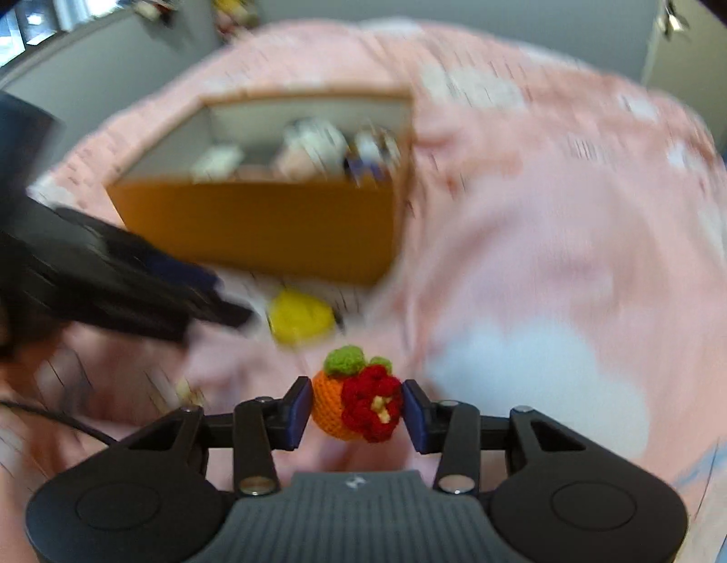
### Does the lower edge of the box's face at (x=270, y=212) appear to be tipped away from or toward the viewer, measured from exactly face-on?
away

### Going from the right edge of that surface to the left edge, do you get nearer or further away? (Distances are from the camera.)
further away

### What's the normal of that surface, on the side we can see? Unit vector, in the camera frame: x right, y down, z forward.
[-0.19, 0.73, -0.66]

